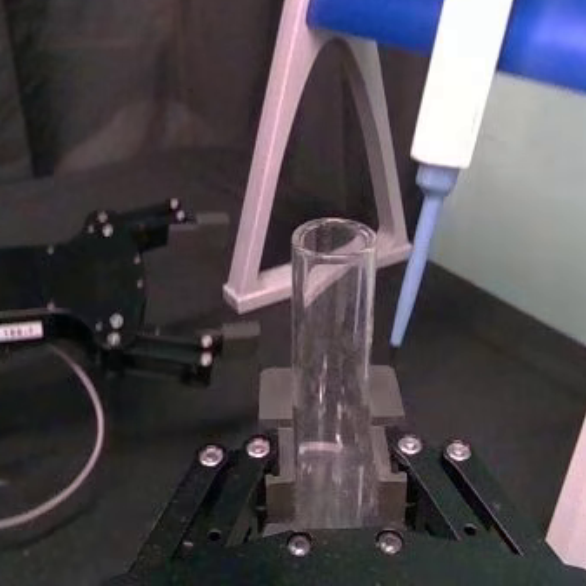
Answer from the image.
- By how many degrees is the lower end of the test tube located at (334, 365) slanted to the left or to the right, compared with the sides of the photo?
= 0 degrees
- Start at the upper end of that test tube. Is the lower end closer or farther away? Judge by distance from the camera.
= farther away
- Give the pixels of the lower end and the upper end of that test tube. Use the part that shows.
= (333, 528) and (335, 218)
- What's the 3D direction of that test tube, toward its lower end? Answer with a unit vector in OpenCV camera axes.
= (0.01, 0.90, 0.44)
